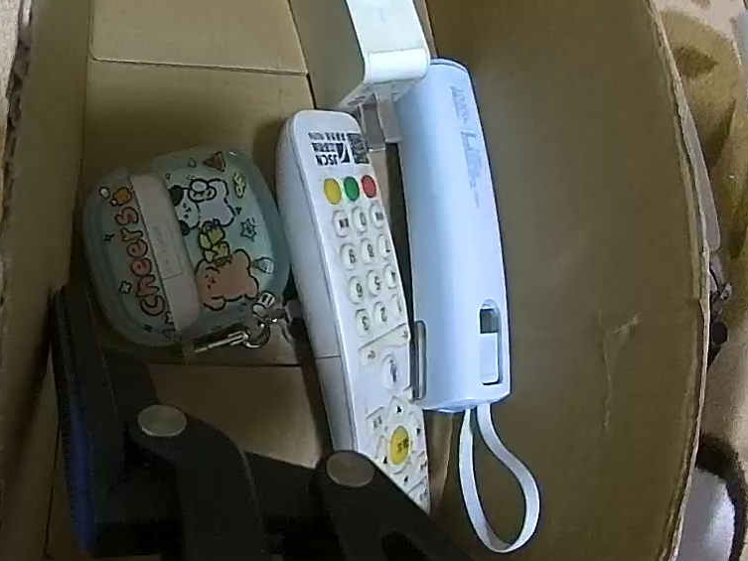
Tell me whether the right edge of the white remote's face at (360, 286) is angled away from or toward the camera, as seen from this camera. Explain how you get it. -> Normal (right, down, forward): x=0.77, y=-0.16, z=-0.62
Result: away
